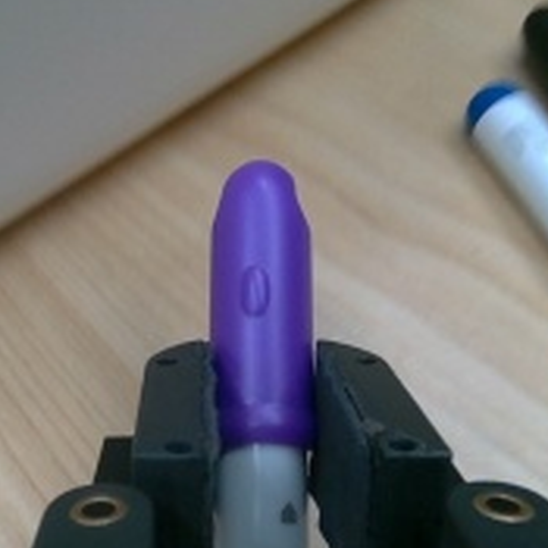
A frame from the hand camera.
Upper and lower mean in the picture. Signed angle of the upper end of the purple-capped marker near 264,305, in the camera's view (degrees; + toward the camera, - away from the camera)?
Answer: -22
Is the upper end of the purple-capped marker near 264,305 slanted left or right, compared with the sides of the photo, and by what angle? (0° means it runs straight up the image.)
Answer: right by 1 deg
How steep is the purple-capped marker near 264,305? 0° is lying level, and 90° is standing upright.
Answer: 13 deg
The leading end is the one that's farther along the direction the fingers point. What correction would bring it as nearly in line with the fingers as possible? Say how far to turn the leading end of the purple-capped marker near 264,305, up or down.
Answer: turn it down by 55 deg
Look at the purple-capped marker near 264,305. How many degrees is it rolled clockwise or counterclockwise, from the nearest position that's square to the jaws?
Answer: clockwise by 3 deg
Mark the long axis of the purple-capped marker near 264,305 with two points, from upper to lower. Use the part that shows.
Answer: 268,161 and 261,446
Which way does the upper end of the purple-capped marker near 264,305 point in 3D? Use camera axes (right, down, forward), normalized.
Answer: (0.01, -0.91, 0.40)
